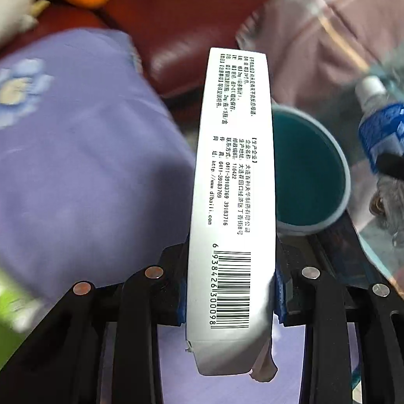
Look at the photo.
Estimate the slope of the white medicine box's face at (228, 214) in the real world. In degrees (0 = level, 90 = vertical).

9°

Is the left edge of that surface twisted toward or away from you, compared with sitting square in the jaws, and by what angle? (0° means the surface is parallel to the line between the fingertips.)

toward me by 8°

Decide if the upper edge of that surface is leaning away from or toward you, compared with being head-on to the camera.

away from me

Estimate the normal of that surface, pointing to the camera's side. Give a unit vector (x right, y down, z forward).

(0.04, -0.22, -0.98)

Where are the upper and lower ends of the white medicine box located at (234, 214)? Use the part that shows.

(241, 48) and (225, 376)

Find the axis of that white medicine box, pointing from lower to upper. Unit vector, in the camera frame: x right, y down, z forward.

(0.09, -0.97, 0.22)

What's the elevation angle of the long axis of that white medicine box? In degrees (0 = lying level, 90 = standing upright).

7°

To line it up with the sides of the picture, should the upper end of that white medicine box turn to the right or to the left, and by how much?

turn it to the left by 3°

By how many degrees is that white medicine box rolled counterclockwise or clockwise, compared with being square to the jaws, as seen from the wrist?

clockwise by 4°

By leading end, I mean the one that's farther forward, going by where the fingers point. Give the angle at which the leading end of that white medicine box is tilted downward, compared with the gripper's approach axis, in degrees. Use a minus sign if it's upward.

-54

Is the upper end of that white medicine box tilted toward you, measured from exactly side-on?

nope

